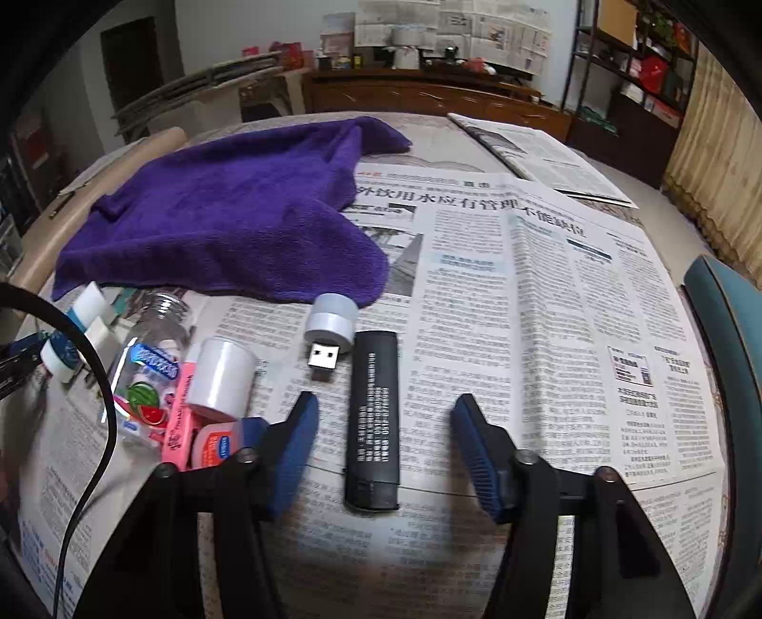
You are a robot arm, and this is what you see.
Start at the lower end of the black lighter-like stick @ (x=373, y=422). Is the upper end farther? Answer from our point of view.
yes
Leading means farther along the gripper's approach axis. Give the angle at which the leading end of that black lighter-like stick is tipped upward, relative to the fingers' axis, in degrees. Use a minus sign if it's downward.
41
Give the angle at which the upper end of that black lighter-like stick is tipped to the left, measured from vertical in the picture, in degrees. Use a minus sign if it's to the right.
-1
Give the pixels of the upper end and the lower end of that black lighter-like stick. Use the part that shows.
(x=375, y=330) and (x=372, y=512)
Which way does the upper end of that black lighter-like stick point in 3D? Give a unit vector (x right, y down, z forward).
x=0.01, y=-0.79, z=0.61
